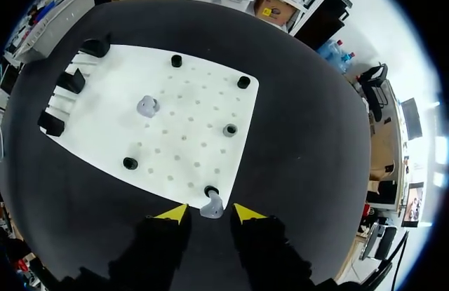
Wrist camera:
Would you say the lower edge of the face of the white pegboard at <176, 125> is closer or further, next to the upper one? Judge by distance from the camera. closer
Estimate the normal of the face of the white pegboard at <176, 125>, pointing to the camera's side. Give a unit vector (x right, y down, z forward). x=0.23, y=-0.14, z=-0.96
